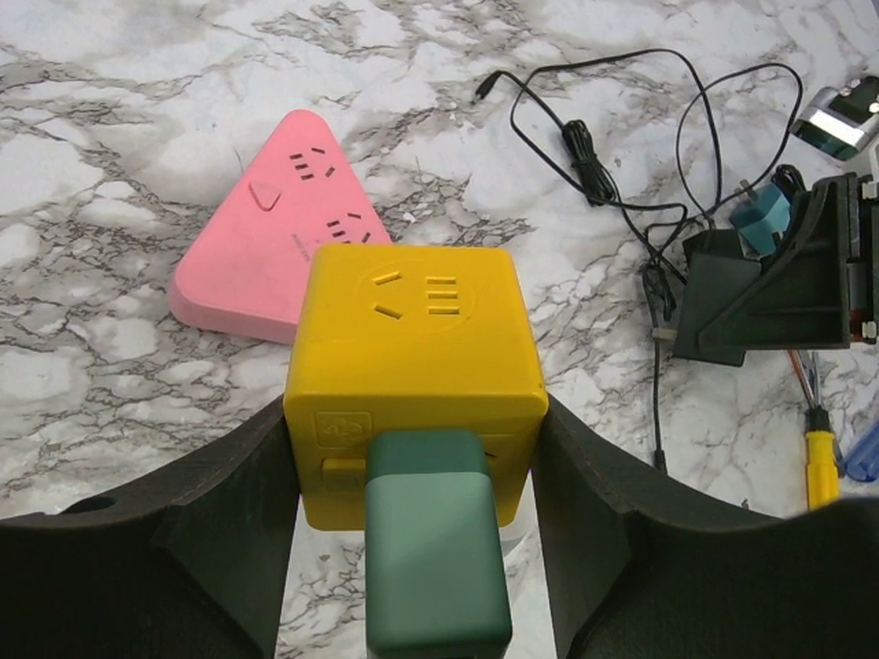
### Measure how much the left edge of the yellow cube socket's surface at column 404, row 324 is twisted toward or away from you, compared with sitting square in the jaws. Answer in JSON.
{"direction": "toward", "degrees": 4}

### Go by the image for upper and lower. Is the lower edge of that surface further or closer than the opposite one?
closer

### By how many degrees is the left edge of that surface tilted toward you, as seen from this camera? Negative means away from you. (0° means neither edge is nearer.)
1

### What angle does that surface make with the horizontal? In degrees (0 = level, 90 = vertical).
37°

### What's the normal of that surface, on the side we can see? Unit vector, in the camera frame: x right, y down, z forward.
x=0.06, y=-0.73, z=-0.68

